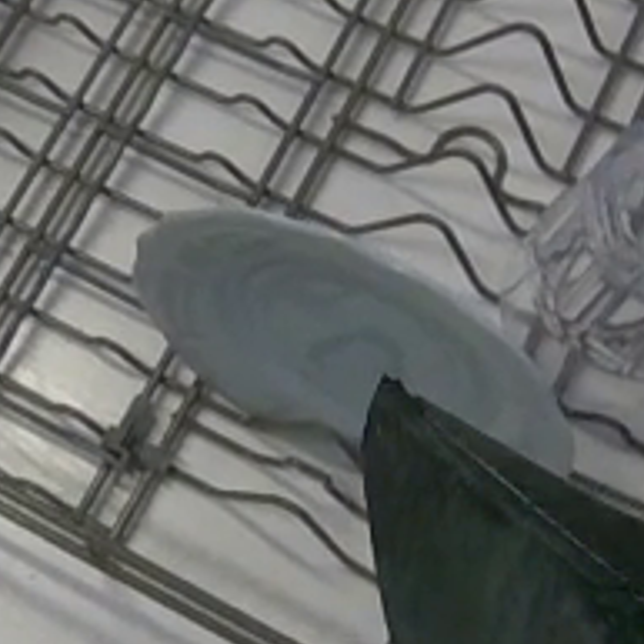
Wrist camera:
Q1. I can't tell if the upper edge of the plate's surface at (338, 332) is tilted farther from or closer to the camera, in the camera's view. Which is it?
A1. closer to the camera

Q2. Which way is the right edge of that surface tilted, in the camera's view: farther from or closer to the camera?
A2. closer to the camera

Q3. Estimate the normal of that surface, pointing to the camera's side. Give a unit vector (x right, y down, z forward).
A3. (-0.44, 0.76, -0.47)

